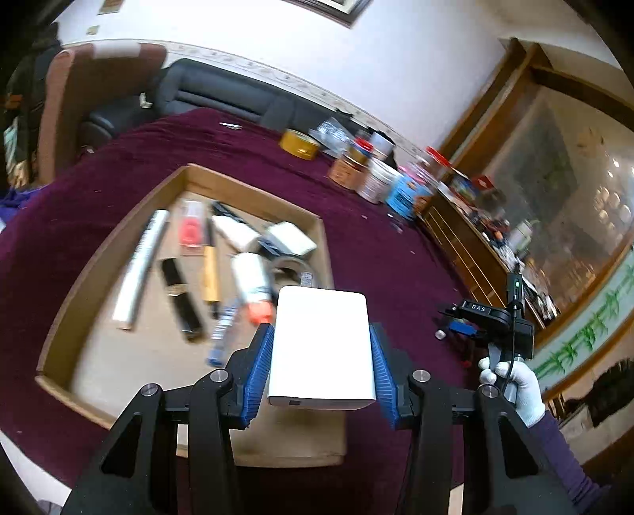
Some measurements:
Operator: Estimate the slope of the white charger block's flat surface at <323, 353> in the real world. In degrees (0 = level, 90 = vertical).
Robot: 26 degrees
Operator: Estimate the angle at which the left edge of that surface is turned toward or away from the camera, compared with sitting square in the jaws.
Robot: Toward by 5 degrees
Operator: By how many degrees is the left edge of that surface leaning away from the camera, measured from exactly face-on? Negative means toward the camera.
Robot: -7
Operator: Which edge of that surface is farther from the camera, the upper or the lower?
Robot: Upper
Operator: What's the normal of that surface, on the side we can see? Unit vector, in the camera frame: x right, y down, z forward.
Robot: (0.09, -0.65, -0.76)
